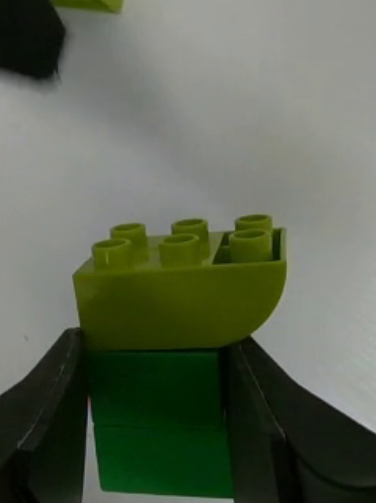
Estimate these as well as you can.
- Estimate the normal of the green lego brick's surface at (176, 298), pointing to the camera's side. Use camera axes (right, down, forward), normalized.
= [-0.13, 0.26, -0.96]
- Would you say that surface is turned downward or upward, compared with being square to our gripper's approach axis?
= Up
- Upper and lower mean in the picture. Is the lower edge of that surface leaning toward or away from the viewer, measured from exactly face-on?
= Away
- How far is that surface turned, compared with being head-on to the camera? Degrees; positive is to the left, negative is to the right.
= 9
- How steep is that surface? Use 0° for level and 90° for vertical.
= 16 degrees
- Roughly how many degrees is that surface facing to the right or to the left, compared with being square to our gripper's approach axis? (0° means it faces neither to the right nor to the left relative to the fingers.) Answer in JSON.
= {"direction": "left", "degrees": 11}
